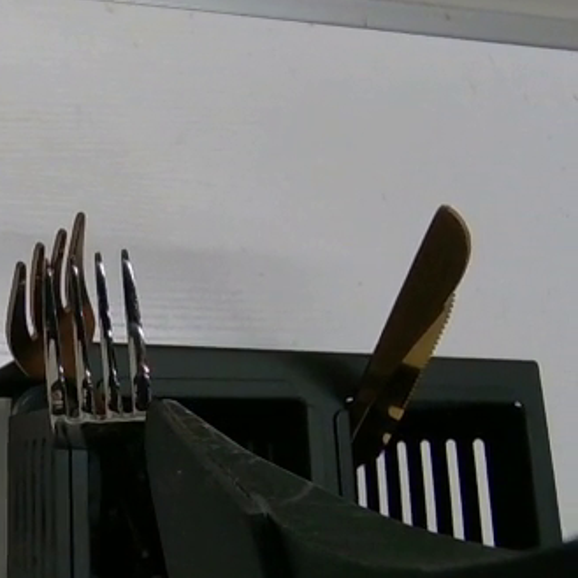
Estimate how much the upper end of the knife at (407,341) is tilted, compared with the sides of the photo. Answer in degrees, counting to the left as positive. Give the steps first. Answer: Ends: upper (463,209); lower (354,465)
Result: -23
